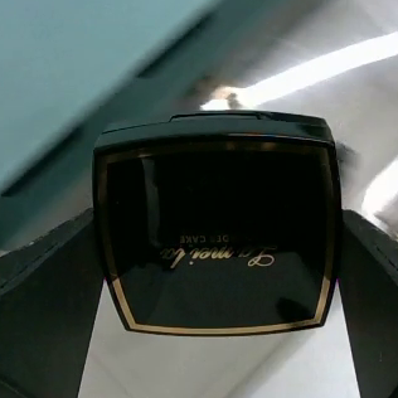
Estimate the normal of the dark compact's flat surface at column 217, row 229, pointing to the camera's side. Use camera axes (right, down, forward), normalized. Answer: [-0.08, 0.40, -0.91]
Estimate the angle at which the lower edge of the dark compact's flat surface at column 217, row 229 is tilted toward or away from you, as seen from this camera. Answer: 27° away from me.
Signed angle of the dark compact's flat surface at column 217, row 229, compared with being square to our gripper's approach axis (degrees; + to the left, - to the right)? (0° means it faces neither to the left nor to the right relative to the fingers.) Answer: -1
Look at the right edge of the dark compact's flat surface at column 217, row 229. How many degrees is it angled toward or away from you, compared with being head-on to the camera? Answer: 3° toward me.
